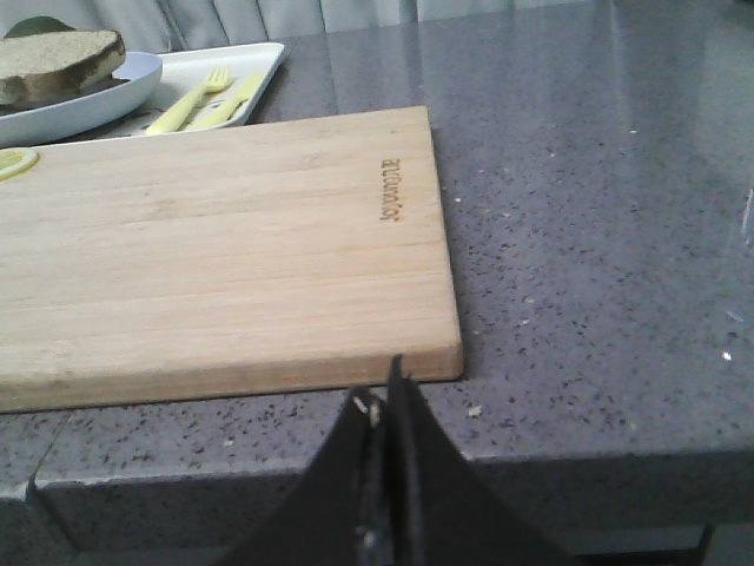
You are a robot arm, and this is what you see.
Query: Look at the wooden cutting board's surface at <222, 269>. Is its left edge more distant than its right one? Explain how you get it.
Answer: Normal (right, down, forward): [-0.12, -0.81, -0.57]
Result: Yes.
